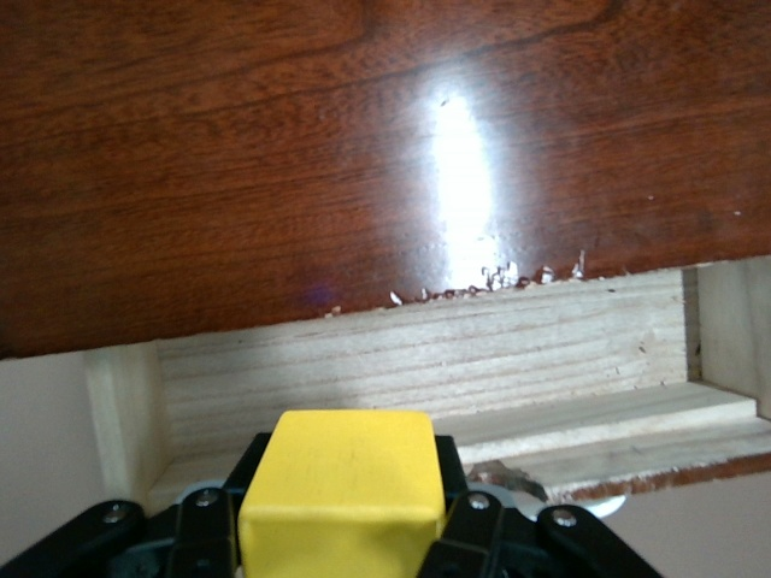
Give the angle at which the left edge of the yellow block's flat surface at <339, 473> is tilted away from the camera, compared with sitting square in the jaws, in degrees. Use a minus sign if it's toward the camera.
0

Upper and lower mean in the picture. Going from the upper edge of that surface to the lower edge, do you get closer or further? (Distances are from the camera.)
Closer.

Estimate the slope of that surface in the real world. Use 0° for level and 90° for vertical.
78°.

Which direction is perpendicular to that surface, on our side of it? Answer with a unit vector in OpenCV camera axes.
[-0.01, -0.97, -0.25]

